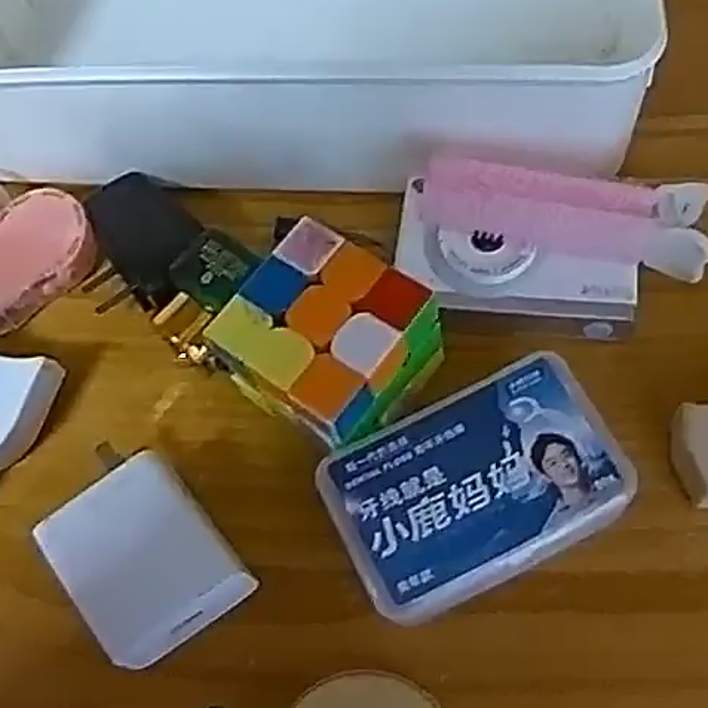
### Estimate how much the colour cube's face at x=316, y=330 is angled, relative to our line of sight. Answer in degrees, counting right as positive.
-11

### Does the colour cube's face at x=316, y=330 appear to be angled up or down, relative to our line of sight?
Up.

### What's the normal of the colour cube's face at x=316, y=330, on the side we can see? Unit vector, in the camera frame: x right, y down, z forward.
x=-0.14, y=-0.39, z=-0.91

